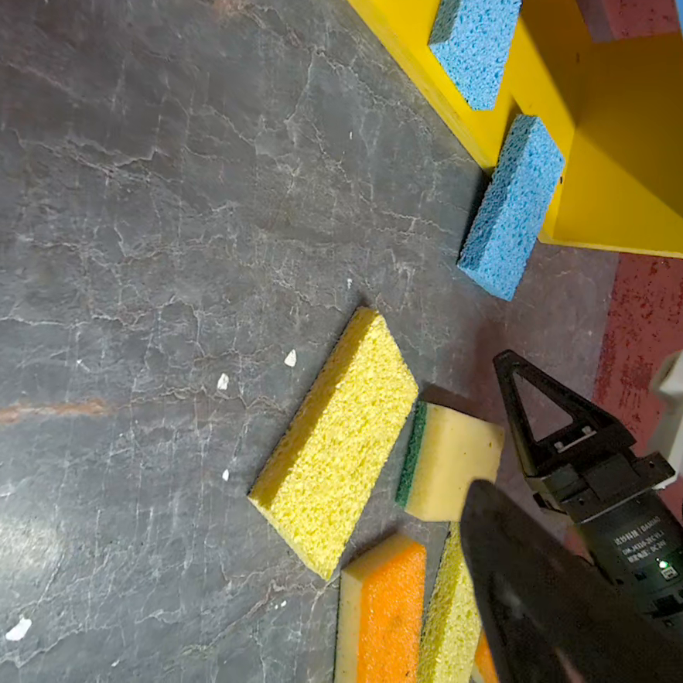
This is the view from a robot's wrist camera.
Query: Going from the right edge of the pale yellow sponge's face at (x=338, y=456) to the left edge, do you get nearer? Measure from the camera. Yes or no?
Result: yes
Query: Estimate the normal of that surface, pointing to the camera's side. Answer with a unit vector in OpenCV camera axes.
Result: (0.80, 0.21, -0.56)
